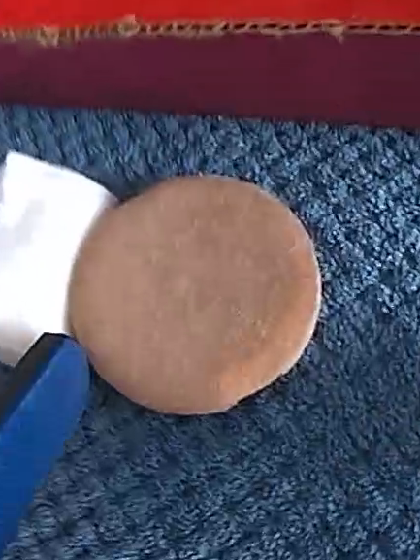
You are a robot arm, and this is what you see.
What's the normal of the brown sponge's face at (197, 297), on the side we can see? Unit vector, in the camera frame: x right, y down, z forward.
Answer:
x=-0.23, y=-0.41, z=-0.88
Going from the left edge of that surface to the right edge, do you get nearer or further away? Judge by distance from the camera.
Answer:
nearer
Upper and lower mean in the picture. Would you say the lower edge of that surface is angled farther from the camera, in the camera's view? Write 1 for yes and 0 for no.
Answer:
0
